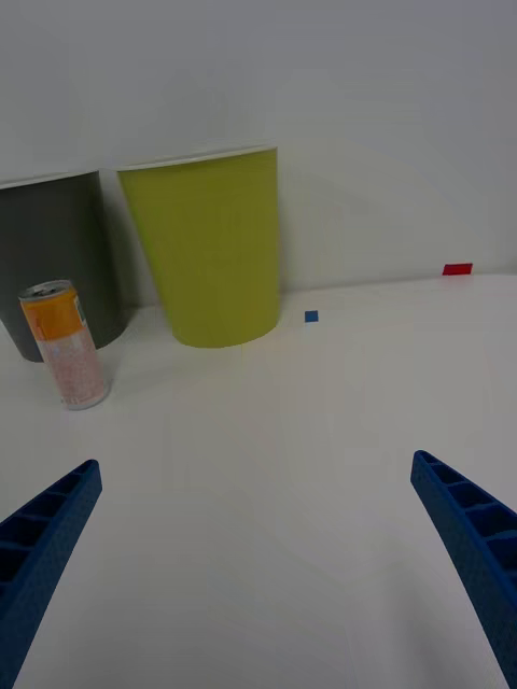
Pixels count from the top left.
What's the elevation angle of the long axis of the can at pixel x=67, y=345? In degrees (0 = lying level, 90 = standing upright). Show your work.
Ends: upper x=44, y=283; lower x=90, y=406
Axis, lower to upper (right, down, forward): x=-0.13, y=-0.88, z=-0.45
Up: x=-0.12, y=-0.88, z=-0.46
Result: 89°.

